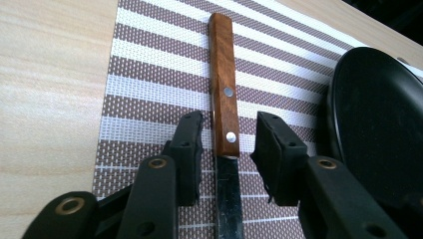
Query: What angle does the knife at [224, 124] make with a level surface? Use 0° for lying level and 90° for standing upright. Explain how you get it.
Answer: Ends: lower [230, 238]; upper [219, 13]
Axis, upper to lower (right, down, forward): (0.03, 0.94, -0.33)
Up: (0.44, -0.35, -0.83)
Result: 3 degrees
